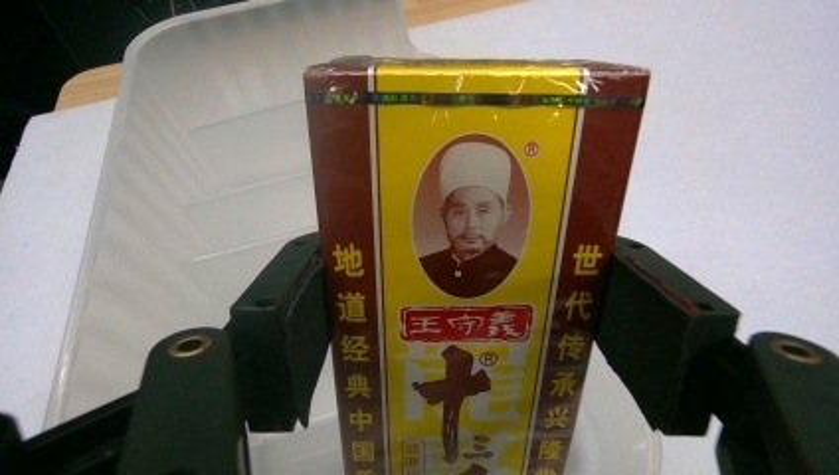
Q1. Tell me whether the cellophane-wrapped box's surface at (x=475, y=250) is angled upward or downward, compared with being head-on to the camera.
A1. down

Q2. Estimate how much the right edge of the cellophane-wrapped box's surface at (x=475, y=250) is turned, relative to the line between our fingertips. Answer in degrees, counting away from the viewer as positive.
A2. 1

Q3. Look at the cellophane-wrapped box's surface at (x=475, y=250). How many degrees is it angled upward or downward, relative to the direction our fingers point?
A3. 2° down

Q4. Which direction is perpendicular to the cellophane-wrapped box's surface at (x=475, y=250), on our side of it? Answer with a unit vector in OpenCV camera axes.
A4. [0.01, 0.35, -0.94]

